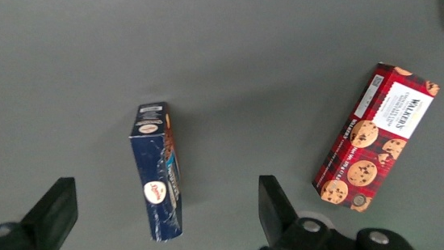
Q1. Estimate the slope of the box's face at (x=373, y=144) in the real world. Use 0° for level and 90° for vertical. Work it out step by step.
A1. Normal (right, down, forward): (-0.02, 0.30, -0.95)
Up: (0.12, 0.37, -0.92)
Result: 9°

